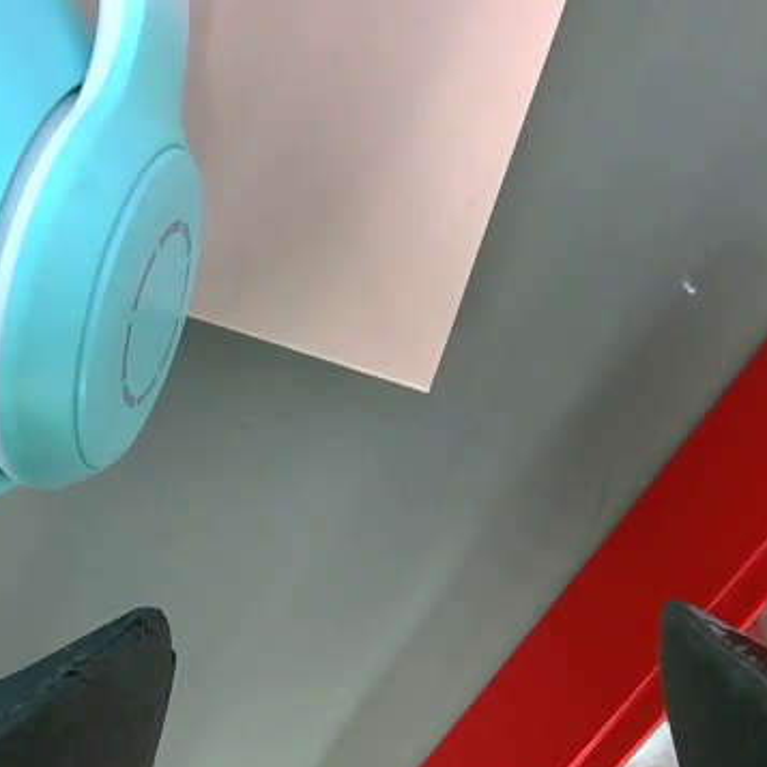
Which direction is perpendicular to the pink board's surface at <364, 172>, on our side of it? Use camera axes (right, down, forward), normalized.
x=0.08, y=0.18, z=-0.98
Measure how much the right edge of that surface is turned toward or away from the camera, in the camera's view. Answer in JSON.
{"direction": "away", "degrees": 4}
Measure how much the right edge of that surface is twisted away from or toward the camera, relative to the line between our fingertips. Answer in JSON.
{"direction": "away", "degrees": 7}
